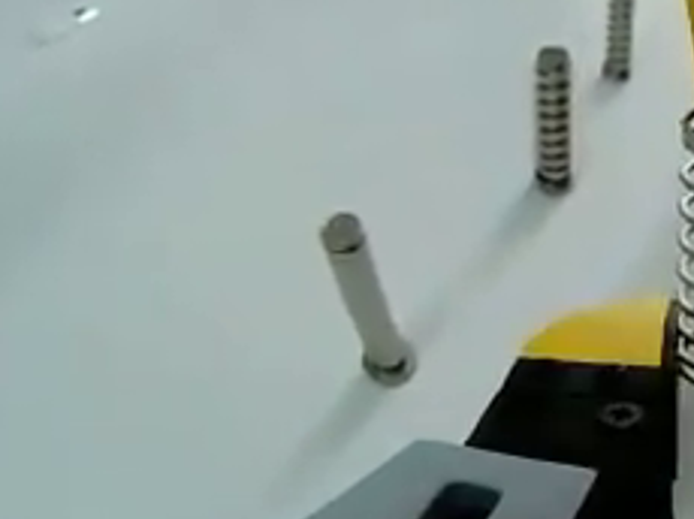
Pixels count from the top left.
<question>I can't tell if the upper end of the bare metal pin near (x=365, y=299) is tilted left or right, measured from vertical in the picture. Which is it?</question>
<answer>left</answer>
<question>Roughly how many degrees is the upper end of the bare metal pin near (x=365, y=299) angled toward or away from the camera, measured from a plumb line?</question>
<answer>2° toward the camera</answer>
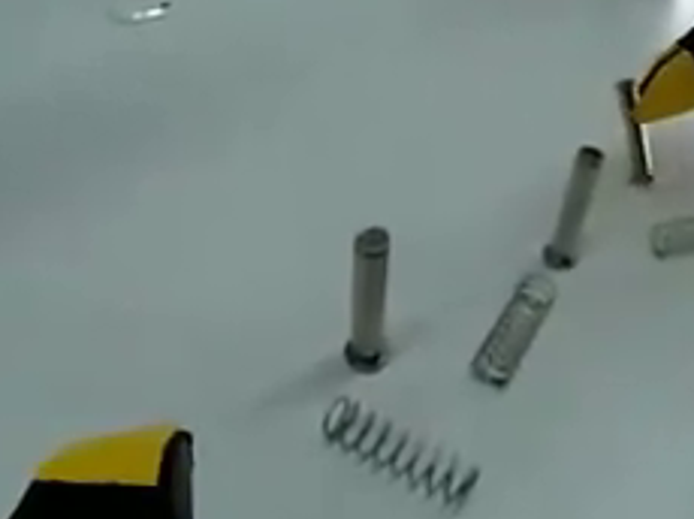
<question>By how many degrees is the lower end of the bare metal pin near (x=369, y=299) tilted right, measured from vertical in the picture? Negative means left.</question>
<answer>-3</answer>
